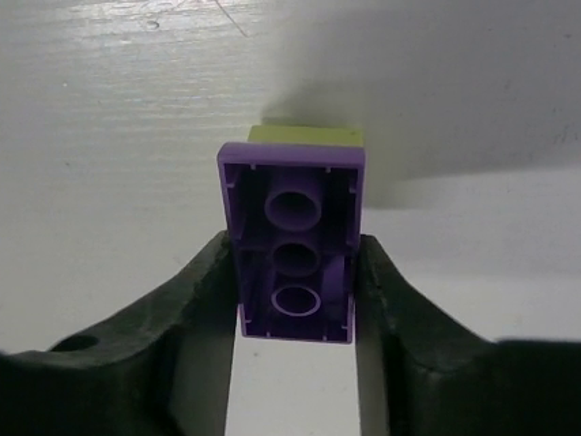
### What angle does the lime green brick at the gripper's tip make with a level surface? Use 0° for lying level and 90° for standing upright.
3°

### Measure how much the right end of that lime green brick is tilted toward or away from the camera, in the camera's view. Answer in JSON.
{"direction": "none", "degrees": 0}

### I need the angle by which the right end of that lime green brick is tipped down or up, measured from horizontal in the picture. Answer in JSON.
{"direction": "down", "degrees": 3}

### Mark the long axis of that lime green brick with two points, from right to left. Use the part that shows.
<363, 138> and <248, 133>

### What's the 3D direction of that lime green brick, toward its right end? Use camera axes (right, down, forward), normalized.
(1.00, 0.04, -0.02)

